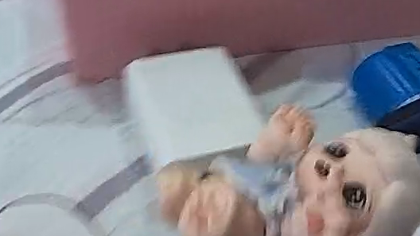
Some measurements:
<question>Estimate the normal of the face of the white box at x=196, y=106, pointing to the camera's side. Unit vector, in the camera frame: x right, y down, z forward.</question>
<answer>x=0.03, y=-0.68, z=-0.73</answer>
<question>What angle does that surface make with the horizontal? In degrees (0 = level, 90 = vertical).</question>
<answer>1°.</answer>
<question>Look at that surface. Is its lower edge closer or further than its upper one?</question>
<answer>Closer.</answer>
